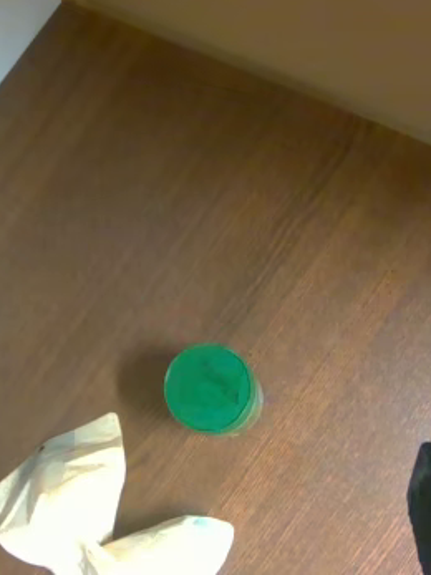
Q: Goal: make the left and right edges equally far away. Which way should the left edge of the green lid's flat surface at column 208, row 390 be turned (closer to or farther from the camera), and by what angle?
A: Turn it closer to the camera by 8°
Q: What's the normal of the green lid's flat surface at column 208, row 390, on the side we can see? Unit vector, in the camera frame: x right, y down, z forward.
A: [-0.12, -0.27, -0.96]
